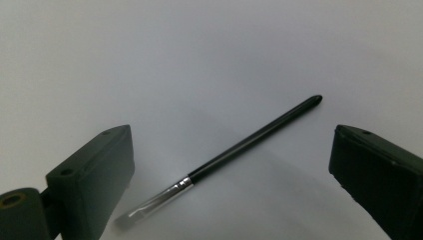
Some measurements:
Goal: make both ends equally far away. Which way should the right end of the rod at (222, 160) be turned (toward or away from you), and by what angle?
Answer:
Turn it 5 degrees toward me
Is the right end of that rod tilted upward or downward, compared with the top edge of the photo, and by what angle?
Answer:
33 degrees up
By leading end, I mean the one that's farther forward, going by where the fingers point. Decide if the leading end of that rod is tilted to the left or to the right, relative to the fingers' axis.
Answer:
Right
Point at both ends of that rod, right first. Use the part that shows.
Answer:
(321, 96) and (116, 227)
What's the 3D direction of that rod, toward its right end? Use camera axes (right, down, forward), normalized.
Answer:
x=0.85, y=-0.52, z=0.12
